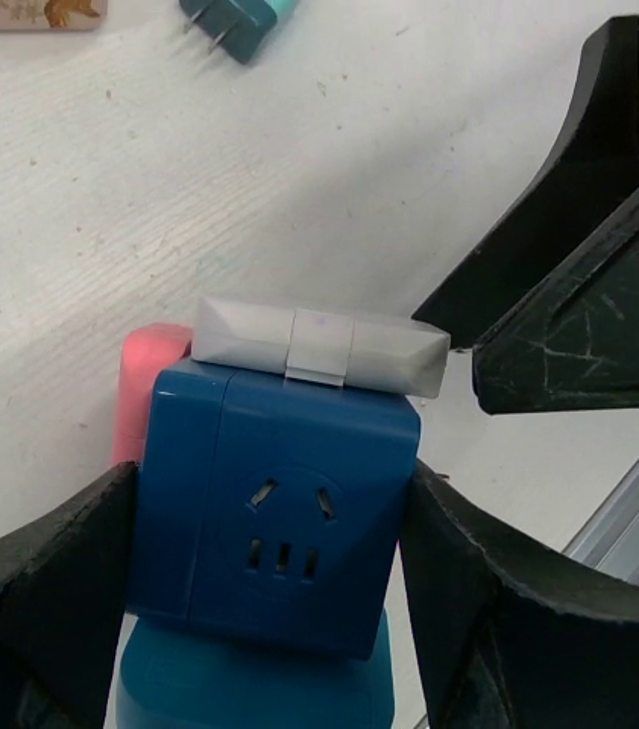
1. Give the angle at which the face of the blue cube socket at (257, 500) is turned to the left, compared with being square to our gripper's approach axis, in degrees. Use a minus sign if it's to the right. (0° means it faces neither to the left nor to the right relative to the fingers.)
3
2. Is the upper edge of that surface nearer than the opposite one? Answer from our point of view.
yes
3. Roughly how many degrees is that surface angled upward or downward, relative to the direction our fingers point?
41° up
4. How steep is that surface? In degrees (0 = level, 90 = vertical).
27°
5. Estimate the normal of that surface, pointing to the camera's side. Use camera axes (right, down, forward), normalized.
(0.00, 0.12, -0.99)
